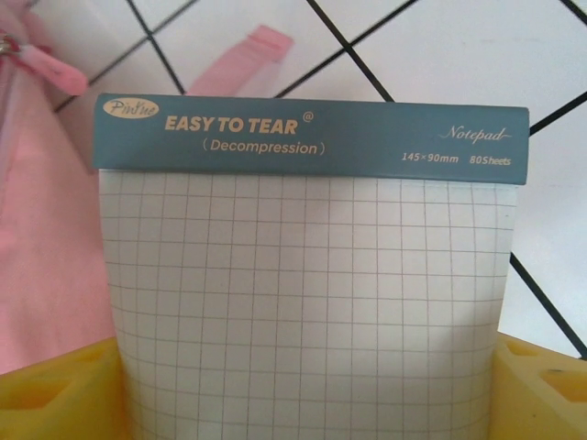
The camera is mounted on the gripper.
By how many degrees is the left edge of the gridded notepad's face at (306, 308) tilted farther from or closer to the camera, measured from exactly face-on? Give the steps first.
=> Normal (right, down, forward): x=-0.04, y=-0.03, z=-1.00
Result: 0°
